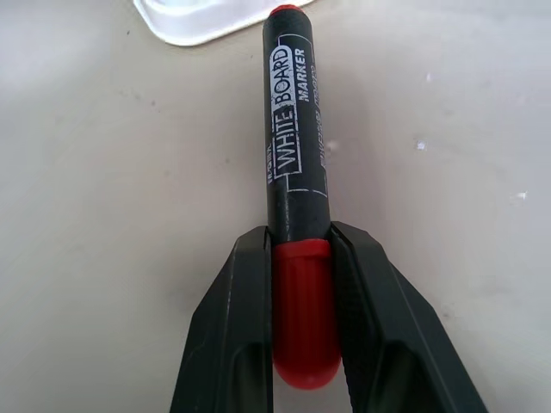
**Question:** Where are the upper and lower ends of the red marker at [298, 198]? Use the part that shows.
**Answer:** [288, 5] and [308, 388]

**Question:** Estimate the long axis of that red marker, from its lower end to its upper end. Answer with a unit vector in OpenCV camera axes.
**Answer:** (-0.02, -0.93, 0.36)

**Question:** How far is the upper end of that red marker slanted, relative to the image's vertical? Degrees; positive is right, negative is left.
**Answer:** -3

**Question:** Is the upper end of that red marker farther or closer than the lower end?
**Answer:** farther

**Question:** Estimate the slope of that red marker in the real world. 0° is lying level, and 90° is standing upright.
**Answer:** 5 degrees

